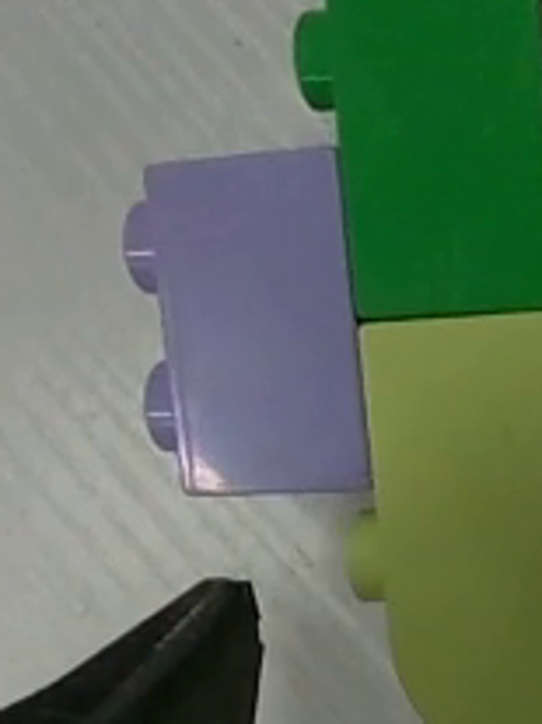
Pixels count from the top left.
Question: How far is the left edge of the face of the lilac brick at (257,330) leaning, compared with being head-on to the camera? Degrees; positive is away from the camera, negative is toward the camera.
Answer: 23

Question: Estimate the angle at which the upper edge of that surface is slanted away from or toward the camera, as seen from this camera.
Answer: 7 degrees toward.

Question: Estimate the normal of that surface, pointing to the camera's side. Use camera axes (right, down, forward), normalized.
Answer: [-0.37, 0.14, -0.92]

